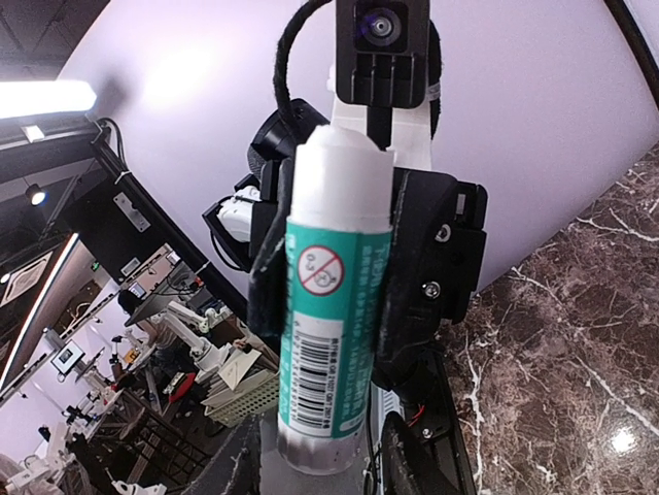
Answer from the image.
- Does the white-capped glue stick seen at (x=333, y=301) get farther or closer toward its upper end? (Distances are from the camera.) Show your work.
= Ends: upper (x=346, y=127); lower (x=316, y=474)
Axis, lower to upper (right, down, forward): [0.07, -0.97, -0.22]
Result: closer
